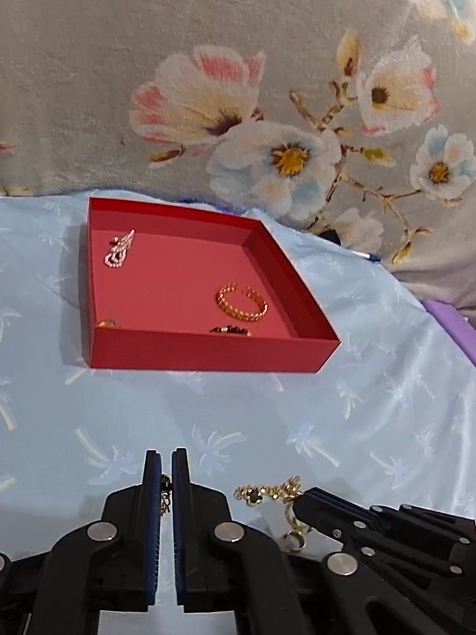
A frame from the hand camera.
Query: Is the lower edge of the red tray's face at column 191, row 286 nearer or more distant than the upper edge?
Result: nearer
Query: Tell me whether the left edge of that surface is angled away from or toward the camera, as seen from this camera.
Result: toward
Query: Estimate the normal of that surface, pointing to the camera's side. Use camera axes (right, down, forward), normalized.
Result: [0.36, -0.72, -0.60]
